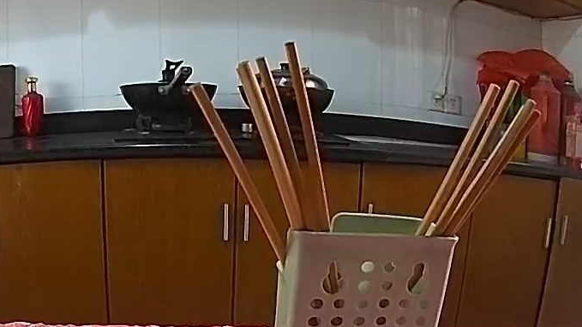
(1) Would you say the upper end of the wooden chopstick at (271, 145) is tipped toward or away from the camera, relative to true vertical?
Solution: Toward the camera
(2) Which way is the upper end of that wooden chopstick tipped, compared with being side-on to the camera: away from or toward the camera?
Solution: Toward the camera
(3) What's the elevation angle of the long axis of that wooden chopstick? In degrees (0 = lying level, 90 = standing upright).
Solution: 63 degrees
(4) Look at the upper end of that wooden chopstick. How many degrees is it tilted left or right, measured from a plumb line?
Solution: Left by 20 degrees
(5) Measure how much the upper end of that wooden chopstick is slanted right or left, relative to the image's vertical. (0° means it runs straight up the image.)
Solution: Left by 19 degrees
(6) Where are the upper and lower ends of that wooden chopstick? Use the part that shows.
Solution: (241, 61) and (299, 230)
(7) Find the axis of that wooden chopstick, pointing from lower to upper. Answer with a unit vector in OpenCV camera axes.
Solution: [-0.27, -0.88, -0.39]
